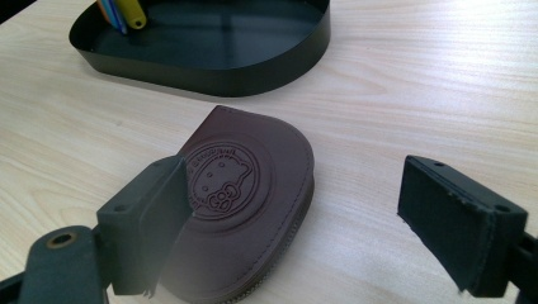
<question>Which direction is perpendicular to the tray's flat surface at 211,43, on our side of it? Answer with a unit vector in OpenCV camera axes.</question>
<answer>(-0.21, -0.55, -0.81)</answer>
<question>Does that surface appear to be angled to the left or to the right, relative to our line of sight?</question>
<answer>left</answer>
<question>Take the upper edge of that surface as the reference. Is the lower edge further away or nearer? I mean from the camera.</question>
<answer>nearer</answer>
